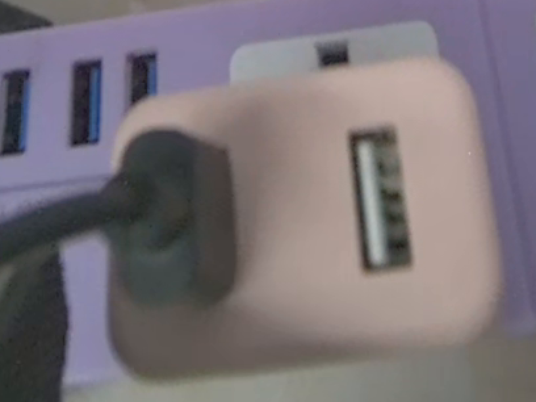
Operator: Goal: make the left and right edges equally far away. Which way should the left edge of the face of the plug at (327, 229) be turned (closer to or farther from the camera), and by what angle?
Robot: Turn it closer to the camera by 3°.
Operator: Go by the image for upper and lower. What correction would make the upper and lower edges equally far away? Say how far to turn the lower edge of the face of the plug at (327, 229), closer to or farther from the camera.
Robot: Turn it closer to the camera by 1°.
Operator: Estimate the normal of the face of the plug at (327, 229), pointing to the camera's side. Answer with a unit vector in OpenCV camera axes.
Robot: x=-0.10, y=0.00, z=-0.99
